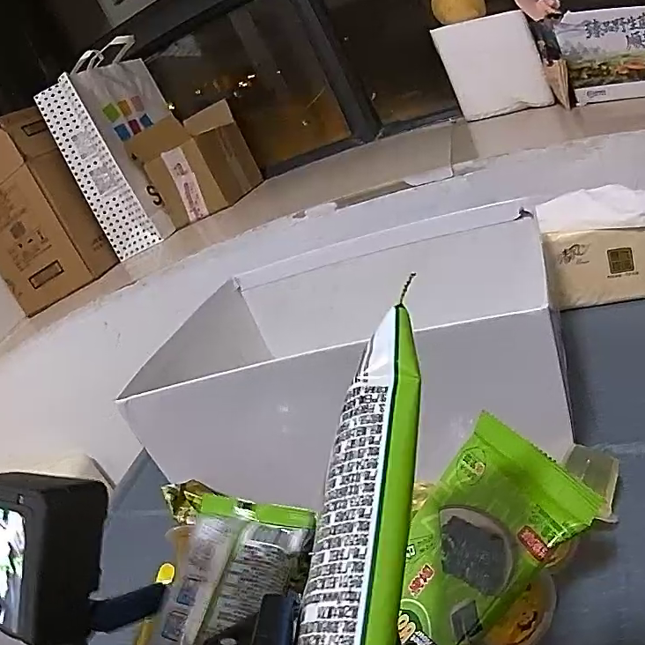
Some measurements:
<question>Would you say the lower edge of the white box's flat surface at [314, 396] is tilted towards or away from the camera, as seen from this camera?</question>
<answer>Away</answer>
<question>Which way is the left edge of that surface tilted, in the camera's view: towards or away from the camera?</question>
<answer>Away</answer>
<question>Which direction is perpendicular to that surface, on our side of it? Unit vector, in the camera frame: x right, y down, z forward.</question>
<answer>x=-0.27, y=0.49, z=-0.83</answer>
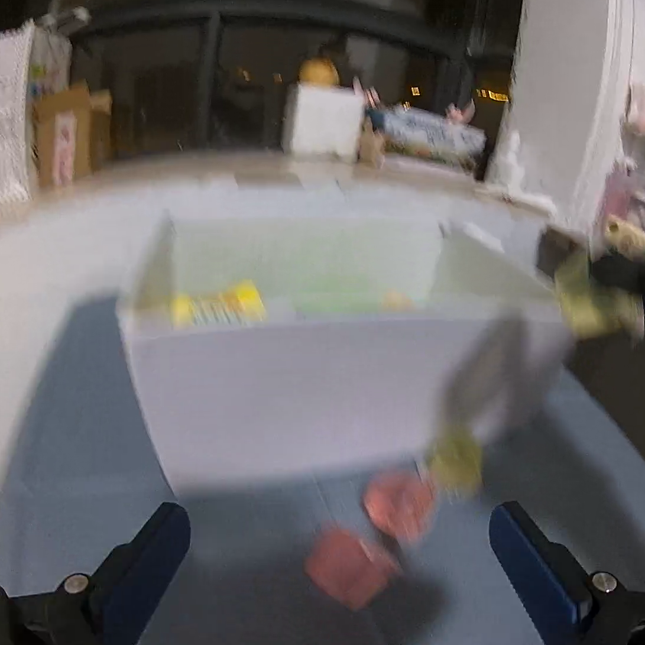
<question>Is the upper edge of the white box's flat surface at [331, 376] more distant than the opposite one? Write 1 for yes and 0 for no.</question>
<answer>0</answer>
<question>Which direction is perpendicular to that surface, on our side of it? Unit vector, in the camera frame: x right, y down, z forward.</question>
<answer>x=0.26, y=0.52, z=-0.81</answer>
